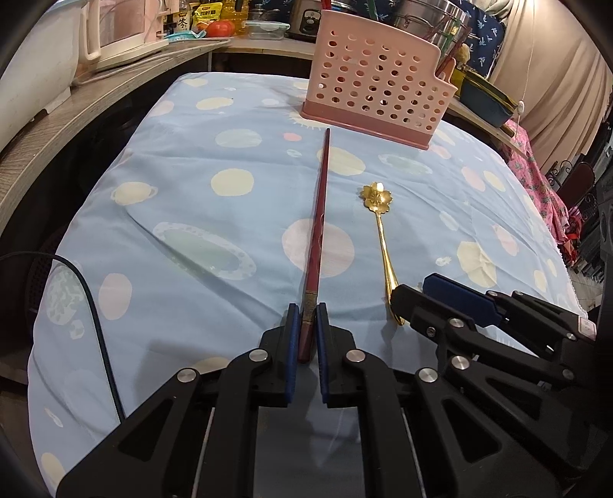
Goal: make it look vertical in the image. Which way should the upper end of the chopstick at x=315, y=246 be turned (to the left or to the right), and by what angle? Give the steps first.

Ends: upper x=327, y=128; lower x=302, y=363
Result: turn it 6° left

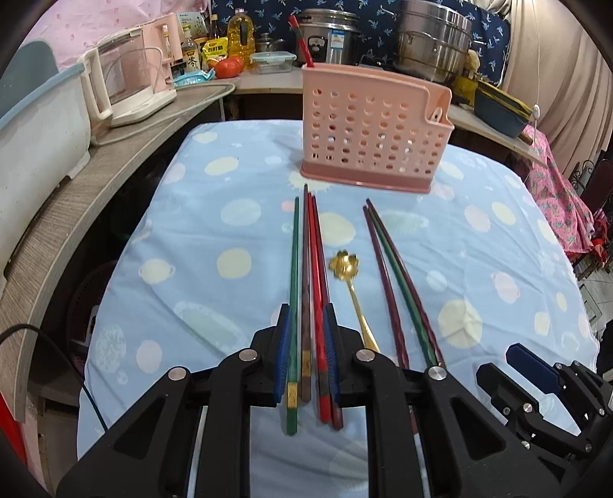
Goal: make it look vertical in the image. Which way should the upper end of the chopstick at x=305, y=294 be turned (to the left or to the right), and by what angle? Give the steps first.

Ends: upper x=305, y=184; lower x=305, y=402
Result: 0°

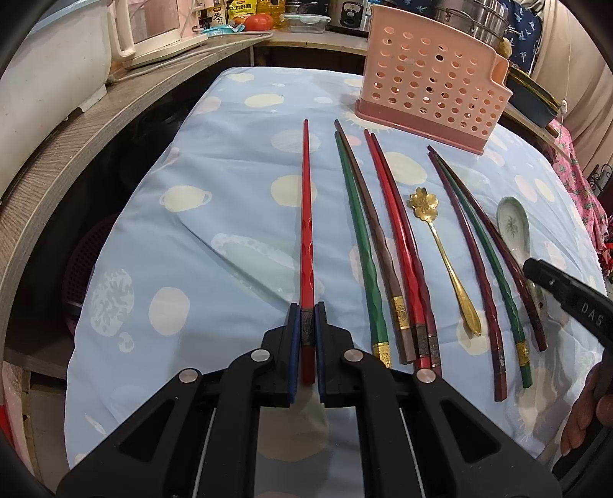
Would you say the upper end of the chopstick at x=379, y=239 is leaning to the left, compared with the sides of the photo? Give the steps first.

Ends: upper x=335, y=120; lower x=409, y=363
Result: yes

